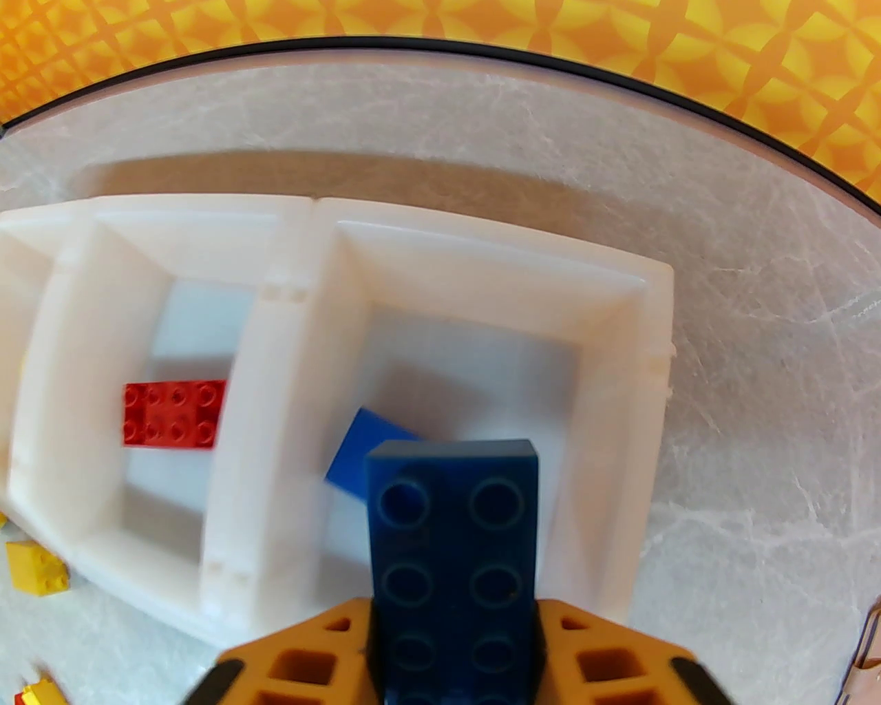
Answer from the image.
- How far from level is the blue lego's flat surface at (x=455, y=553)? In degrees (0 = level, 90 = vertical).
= 6 degrees
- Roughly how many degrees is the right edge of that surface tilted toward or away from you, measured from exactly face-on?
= 0 degrees
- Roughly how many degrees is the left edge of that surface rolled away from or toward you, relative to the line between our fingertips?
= 1 degree away
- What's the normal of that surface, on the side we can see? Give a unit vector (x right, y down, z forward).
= (-0.04, -0.13, -0.99)
